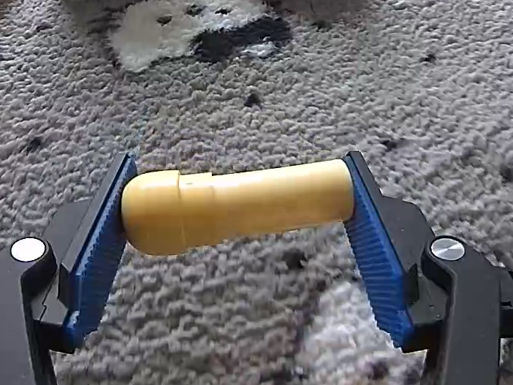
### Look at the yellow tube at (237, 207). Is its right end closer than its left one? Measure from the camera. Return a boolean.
false

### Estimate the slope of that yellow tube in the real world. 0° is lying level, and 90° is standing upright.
2°

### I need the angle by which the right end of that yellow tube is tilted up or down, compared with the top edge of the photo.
up by 9°

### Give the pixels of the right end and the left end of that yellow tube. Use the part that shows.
(351, 185) and (122, 222)

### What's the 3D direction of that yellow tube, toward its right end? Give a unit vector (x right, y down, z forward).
[0.97, -0.16, 0.18]

